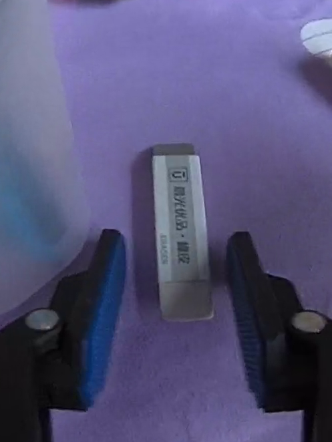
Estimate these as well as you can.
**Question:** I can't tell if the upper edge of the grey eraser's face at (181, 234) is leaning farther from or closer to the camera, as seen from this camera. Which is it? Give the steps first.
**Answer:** Normal (right, down, forward): (0.04, -0.39, -0.92)
Result: farther from the camera

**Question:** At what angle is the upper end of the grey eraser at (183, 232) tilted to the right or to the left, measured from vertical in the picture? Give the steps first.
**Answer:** Ends: upper (179, 143); lower (186, 322)
Result: 2 degrees to the left

